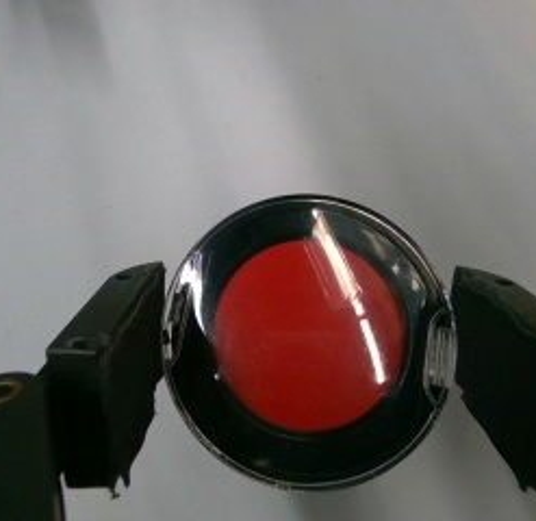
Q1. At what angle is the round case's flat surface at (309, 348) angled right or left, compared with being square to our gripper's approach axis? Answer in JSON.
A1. {"direction": "left", "degrees": 1}

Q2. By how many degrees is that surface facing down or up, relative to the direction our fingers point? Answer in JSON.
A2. {"direction": "up", "degrees": 32}

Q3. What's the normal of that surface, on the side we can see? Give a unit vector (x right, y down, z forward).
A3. [0.01, -0.26, -0.96]

